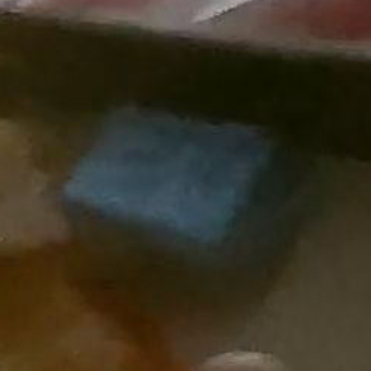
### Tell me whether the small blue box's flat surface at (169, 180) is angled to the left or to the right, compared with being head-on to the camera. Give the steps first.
Normal (right, down, forward): x=-0.35, y=-0.58, z=-0.73
Result: Left

